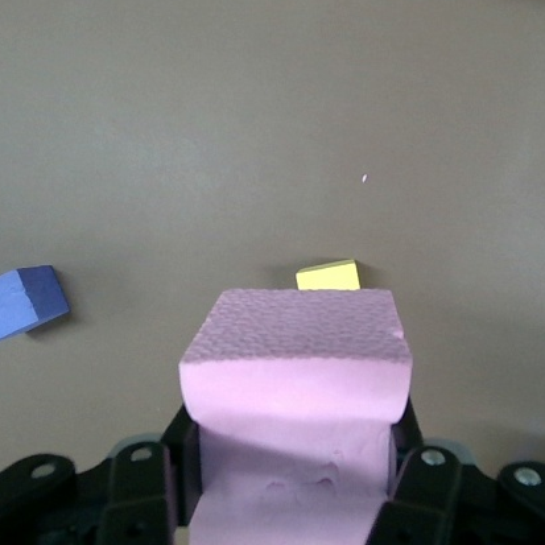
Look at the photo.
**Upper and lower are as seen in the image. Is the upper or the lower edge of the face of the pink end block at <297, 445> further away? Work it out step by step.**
Normal (right, down, forward): x=-0.11, y=0.30, z=-0.95
Result: The lower edge

